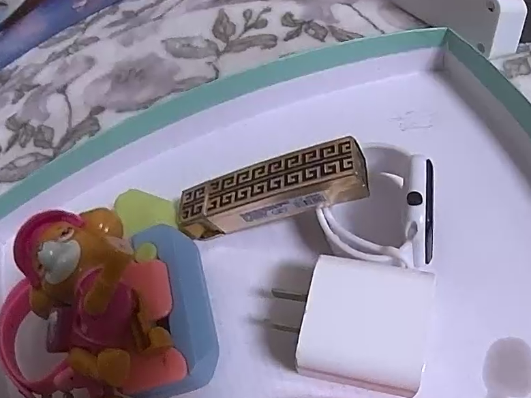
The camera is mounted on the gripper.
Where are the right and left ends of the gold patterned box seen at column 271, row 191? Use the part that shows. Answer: column 368, row 164 and column 176, row 223
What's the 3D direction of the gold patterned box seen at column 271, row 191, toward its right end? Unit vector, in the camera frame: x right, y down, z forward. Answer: [0.87, -0.28, -0.40]
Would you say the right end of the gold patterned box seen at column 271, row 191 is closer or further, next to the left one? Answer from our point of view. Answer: closer
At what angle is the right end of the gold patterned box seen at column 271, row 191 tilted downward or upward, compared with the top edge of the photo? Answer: up by 17°
